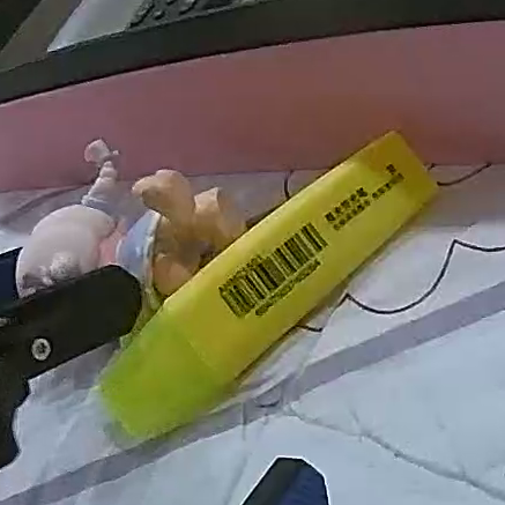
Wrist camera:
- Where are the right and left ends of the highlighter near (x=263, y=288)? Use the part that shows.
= (x=422, y=159) and (x=114, y=424)
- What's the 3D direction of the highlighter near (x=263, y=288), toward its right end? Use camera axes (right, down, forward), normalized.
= x=0.78, y=-0.63, z=-0.03
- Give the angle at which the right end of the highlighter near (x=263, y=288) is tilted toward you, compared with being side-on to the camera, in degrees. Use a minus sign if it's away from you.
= 3
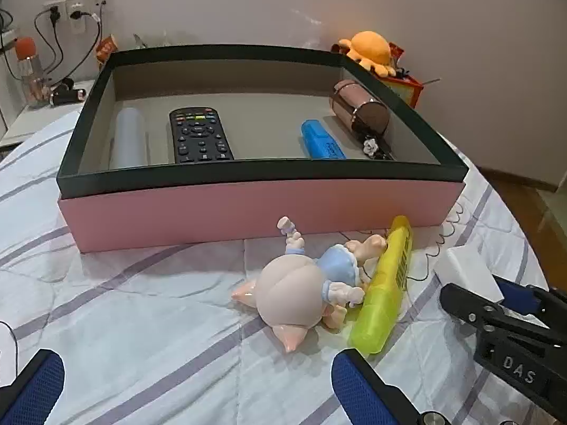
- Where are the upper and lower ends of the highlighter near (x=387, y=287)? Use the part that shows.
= (x=405, y=216) and (x=363, y=356)
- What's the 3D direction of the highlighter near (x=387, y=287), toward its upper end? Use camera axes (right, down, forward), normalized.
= x=0.41, y=-0.62, z=0.67
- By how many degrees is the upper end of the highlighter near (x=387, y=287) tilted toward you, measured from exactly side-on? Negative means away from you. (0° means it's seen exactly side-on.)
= -41
